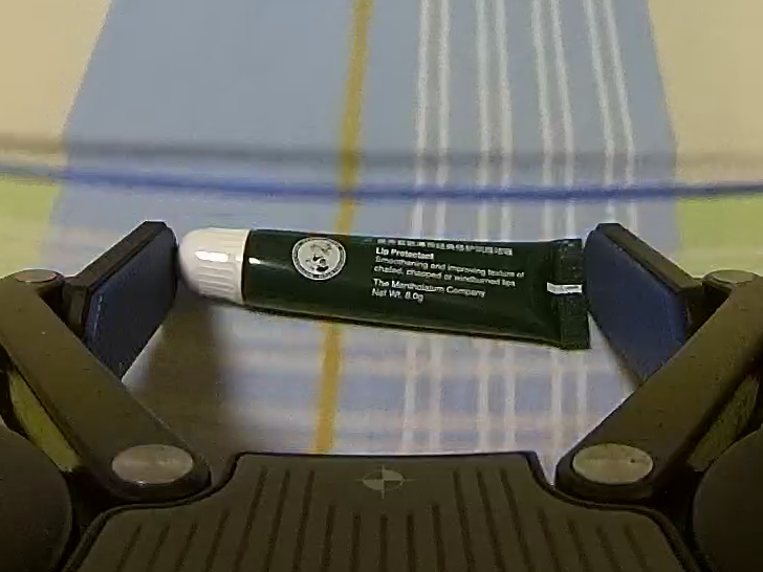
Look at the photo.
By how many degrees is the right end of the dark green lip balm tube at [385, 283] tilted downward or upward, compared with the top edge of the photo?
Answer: 6° down
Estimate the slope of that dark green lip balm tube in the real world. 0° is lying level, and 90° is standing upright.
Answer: 4°
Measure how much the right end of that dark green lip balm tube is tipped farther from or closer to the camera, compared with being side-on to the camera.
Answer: 1° farther
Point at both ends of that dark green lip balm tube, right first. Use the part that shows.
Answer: [592, 300] and [178, 254]
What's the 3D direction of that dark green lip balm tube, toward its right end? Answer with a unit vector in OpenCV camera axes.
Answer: [0.99, 0.11, 0.01]
